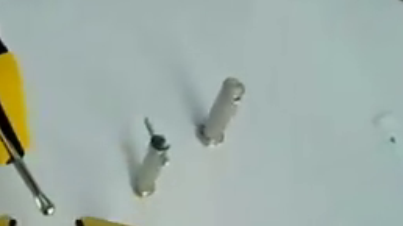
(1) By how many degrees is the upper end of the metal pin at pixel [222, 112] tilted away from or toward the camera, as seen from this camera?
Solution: 42 degrees toward the camera.
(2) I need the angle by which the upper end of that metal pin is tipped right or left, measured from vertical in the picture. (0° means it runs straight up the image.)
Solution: 25 degrees right.
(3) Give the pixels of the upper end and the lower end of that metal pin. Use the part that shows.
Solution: [237, 79] and [206, 145]
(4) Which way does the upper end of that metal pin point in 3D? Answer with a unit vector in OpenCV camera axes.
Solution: x=0.29, y=-0.67, z=-0.68
